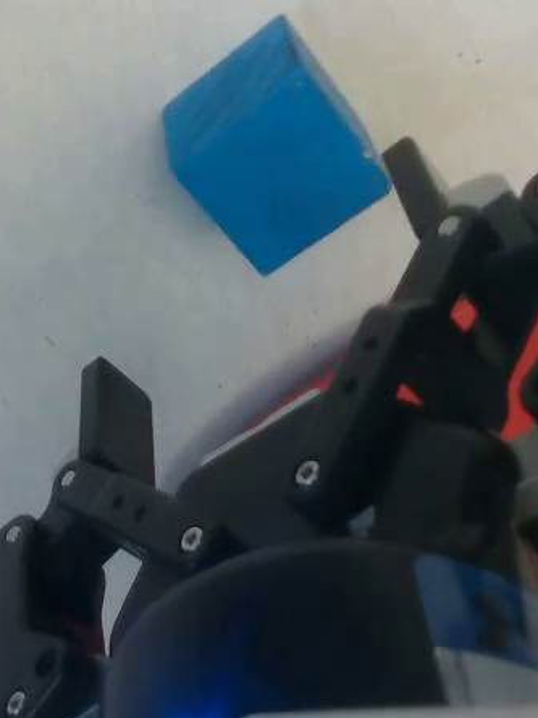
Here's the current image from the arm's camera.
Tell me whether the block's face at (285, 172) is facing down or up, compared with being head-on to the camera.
down

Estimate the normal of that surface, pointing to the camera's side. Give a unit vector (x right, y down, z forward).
x=0.08, y=0.61, z=-0.79

